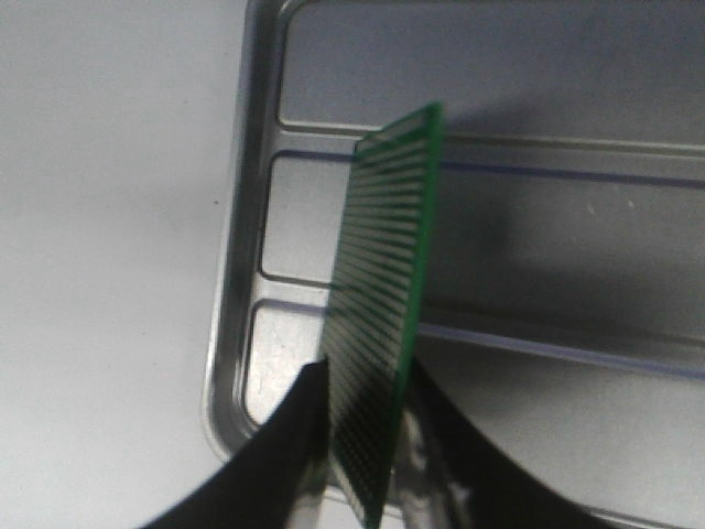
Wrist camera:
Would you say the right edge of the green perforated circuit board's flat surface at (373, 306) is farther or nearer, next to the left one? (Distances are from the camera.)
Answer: Nearer
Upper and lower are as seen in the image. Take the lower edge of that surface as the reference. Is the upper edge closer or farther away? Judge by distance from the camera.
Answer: Farther away
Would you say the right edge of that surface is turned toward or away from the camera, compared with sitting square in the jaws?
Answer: Toward
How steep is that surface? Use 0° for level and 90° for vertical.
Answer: 56 degrees
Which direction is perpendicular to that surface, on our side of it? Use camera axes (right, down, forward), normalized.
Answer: [-0.94, -0.18, -0.29]
